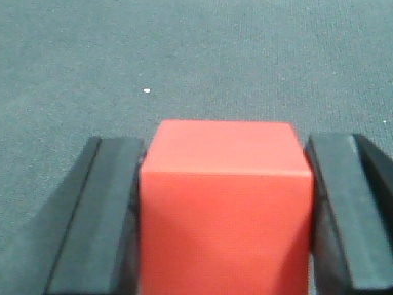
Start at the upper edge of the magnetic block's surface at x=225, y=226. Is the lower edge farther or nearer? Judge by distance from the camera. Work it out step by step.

Normal (right, down, forward): (-0.07, 0.38, -0.92)
Result: farther

